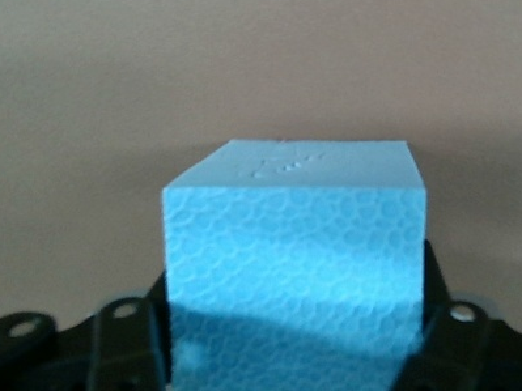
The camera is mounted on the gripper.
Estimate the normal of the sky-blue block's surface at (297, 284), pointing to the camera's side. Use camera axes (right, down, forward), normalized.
x=-0.12, y=0.29, z=-0.95
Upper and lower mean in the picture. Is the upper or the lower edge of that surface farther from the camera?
The lower edge.
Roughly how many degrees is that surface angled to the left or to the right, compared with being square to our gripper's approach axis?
1° to the right.
